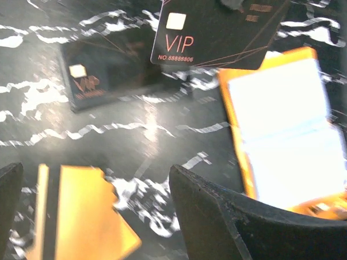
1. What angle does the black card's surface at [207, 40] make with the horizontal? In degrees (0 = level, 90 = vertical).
33°
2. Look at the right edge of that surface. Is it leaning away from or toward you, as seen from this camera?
away from me
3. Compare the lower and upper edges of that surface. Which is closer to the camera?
the upper edge
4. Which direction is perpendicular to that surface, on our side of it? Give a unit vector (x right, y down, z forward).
x=0.37, y=0.51, z=-0.78
